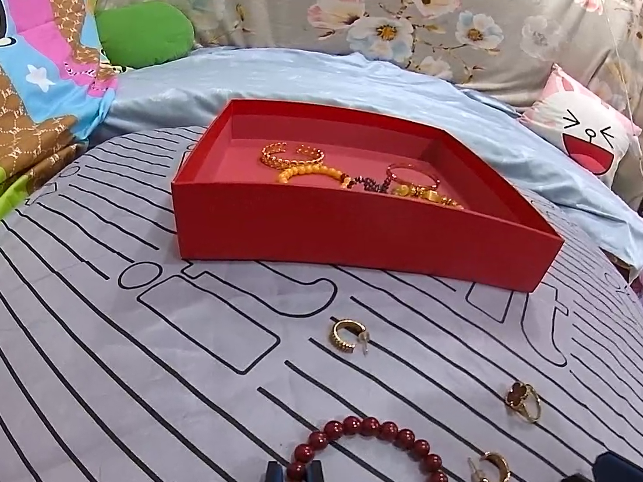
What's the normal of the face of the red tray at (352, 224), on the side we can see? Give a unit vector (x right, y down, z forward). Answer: [0.08, 0.58, -0.81]
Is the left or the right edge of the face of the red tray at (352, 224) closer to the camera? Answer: Left
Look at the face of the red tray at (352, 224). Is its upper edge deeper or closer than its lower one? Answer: Closer
